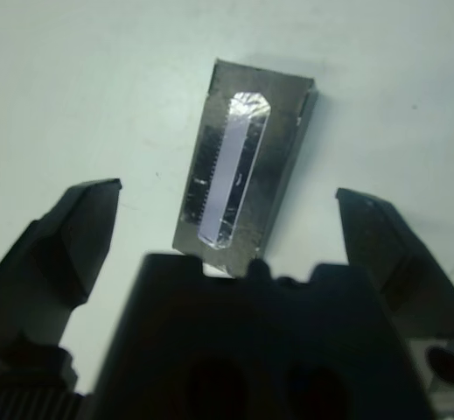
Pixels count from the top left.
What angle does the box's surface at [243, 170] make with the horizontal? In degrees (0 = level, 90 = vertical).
1°
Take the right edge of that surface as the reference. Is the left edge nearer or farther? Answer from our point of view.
farther
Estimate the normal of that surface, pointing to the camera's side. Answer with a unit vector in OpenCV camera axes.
x=-0.39, y=0.16, z=-0.91
